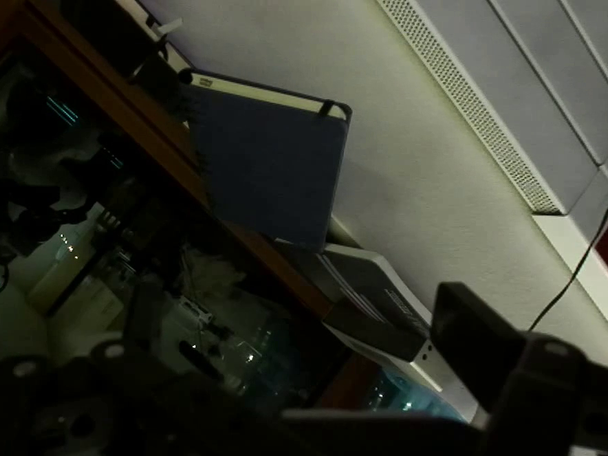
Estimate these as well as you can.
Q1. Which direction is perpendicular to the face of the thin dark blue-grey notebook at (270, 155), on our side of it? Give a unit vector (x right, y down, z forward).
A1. (-0.40, 0.76, -0.51)

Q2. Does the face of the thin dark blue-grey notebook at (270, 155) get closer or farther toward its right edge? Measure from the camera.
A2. closer

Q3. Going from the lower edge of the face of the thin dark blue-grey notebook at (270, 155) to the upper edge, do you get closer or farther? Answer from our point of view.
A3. closer

